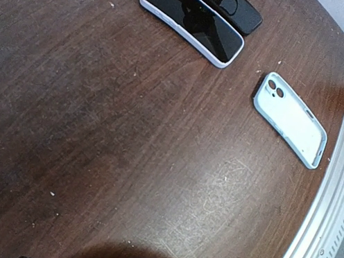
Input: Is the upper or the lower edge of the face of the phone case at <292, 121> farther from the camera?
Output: the upper edge
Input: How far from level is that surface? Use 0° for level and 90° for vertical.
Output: 1 deg
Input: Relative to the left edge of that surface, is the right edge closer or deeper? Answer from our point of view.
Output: deeper
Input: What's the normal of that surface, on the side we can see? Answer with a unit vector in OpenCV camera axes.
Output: x=0.31, y=-0.24, z=-0.92
